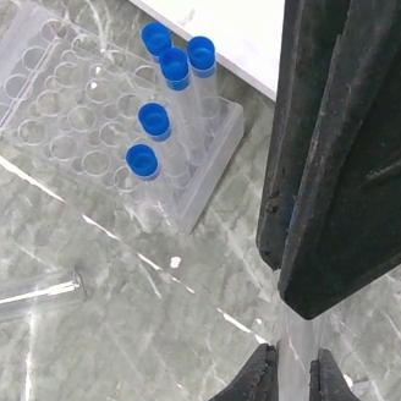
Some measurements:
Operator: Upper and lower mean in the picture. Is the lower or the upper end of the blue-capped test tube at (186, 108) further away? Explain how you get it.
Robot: Ends: lower (201, 164); upper (169, 48)
Axis, upper to lower (right, down, forward): [0.13, 0.43, 0.89]
Result: Lower
